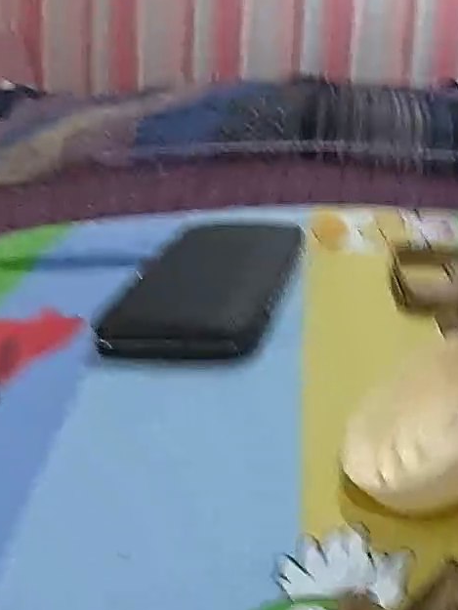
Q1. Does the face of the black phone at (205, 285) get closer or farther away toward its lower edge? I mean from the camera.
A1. Closer

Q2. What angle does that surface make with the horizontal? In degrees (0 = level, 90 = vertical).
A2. 3°

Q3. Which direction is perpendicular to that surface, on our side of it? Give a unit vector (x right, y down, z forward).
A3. x=-0.04, y=-0.90, z=-0.44

